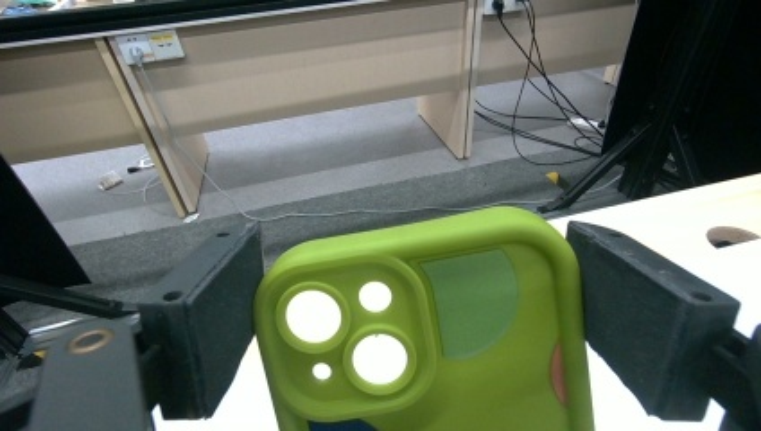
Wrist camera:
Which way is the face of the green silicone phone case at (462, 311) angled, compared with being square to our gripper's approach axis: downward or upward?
Upward.
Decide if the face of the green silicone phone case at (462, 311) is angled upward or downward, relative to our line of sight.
Downward.
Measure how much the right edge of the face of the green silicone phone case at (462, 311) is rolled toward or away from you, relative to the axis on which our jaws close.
1 degree away from me.
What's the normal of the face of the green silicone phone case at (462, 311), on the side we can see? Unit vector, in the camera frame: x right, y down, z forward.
(0.02, 0.15, -0.99)
